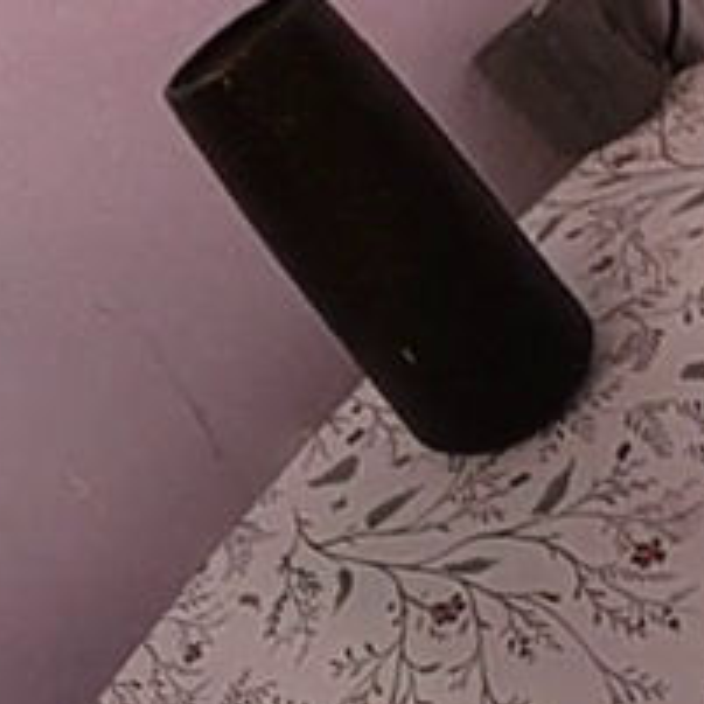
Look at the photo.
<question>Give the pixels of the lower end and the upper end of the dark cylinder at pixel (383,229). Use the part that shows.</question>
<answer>(539,431) and (223,28)</answer>
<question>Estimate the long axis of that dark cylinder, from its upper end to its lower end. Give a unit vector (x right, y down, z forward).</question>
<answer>[0.60, 0.70, 0.38]</answer>
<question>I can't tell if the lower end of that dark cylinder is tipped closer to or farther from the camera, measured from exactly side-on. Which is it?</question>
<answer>farther from the camera</answer>
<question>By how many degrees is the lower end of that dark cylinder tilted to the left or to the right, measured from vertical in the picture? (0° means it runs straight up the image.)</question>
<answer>38° to the right</answer>
